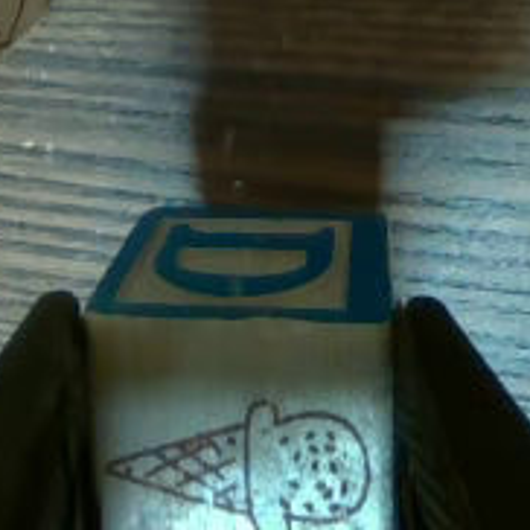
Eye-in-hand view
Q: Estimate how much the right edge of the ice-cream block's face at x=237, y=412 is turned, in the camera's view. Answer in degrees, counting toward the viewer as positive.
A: 6
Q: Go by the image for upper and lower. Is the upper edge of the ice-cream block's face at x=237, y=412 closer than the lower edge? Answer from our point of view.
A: yep
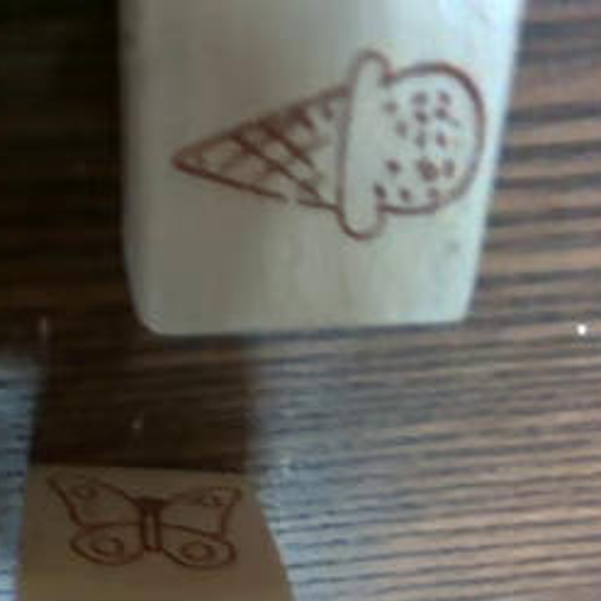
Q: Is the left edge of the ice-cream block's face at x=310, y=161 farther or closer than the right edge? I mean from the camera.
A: closer
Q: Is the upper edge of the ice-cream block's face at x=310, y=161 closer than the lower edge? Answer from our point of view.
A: yep
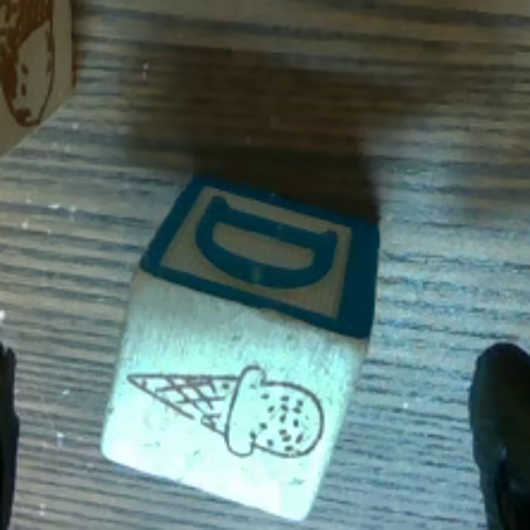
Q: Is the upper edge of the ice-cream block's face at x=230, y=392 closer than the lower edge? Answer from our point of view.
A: yep
